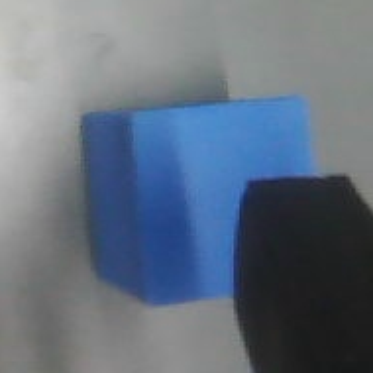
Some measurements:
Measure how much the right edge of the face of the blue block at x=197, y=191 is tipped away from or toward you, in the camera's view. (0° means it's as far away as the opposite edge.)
Away by 19°.
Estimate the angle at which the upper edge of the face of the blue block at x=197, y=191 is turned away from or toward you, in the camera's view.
Toward by 4°.
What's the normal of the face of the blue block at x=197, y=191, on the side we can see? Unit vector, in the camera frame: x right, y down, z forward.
x=0.31, y=0.07, z=-0.95
